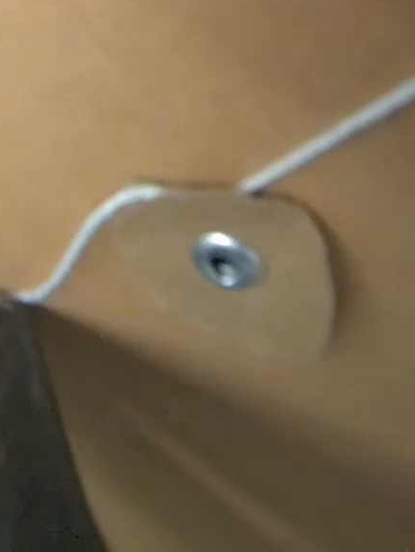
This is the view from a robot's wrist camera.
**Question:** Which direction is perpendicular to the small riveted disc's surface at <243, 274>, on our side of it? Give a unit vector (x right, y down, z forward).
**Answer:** (-0.15, 0.77, -0.63)

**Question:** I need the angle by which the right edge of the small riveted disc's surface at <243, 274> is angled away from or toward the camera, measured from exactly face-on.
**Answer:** 10 degrees toward

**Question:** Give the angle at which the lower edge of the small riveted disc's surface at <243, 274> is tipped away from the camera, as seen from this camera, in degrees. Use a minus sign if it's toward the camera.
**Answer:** 50

